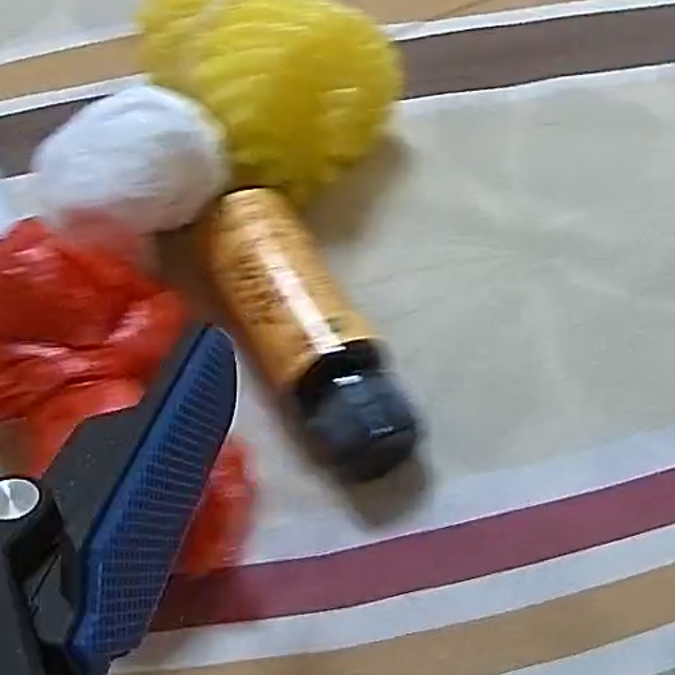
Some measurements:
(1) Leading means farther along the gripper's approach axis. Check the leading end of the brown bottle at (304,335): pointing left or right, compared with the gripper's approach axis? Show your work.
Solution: Ends: upper (225,197); lower (388,471)
Axis, lower to upper (right, down, forward): [-0.48, -0.77, 0.42]
Fingers: [0.14, -0.50, 0.85]
Result: Left
